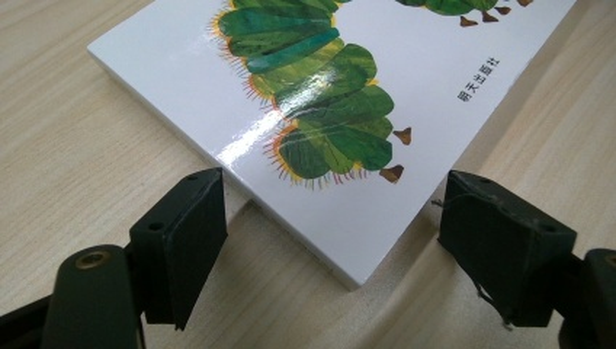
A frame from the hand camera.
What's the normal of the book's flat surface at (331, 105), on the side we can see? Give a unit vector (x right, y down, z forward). x=0.03, y=-0.37, z=-0.93
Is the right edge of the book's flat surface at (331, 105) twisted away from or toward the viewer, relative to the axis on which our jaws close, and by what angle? 2 degrees away from the viewer
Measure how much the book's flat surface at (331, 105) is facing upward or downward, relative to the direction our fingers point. 40 degrees upward
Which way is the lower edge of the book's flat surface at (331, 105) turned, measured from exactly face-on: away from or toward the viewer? toward the viewer
